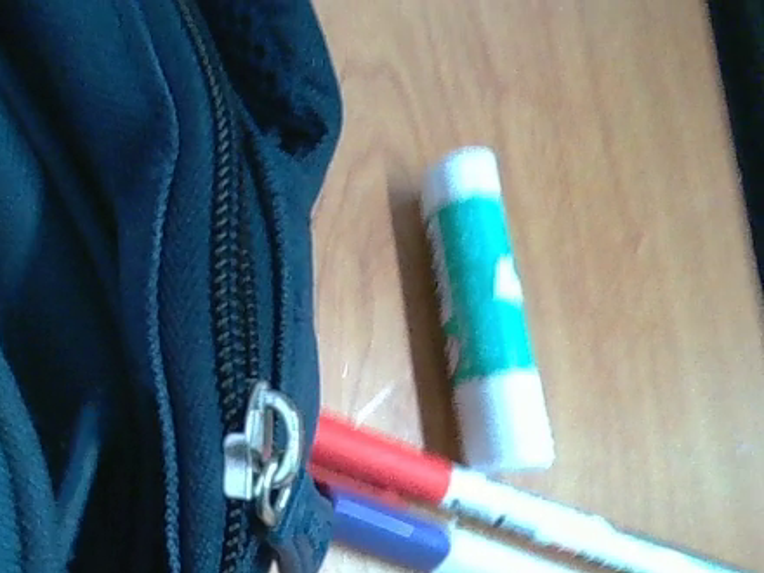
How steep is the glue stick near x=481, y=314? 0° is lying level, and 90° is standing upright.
1 deg
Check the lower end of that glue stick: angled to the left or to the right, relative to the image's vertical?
To the right
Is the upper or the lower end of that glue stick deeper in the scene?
The upper end
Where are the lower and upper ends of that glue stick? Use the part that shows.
x=508, y=472 and x=453, y=151
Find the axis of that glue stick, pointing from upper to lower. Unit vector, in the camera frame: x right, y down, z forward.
(0.14, 0.92, -0.37)
